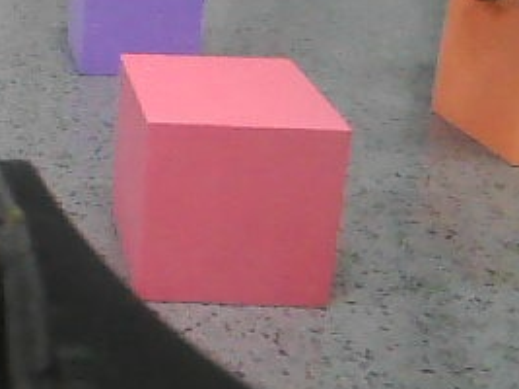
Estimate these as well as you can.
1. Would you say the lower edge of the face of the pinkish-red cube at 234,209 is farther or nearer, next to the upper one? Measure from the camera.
Farther.
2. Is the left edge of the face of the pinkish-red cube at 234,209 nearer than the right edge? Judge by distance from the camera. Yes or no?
Yes.
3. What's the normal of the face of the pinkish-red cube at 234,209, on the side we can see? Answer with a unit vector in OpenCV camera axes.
[0.22, 0.46, -0.86]
